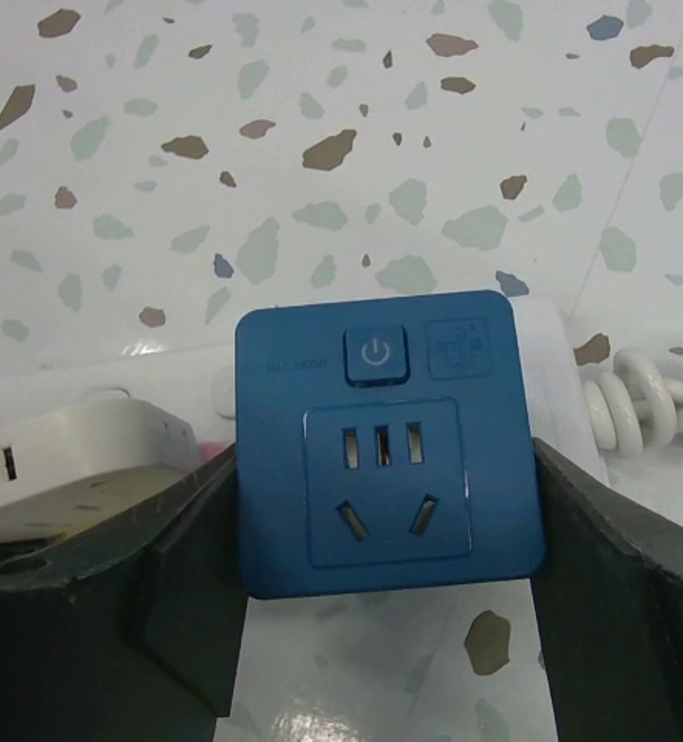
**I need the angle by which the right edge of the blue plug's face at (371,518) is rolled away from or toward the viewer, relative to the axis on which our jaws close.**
0 degrees

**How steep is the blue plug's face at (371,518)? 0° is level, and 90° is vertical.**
2 degrees

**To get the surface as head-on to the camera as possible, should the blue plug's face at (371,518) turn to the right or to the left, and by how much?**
turn it to the right by 2 degrees

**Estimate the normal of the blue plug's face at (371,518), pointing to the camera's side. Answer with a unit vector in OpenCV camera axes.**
x=-0.09, y=-0.29, z=-0.95

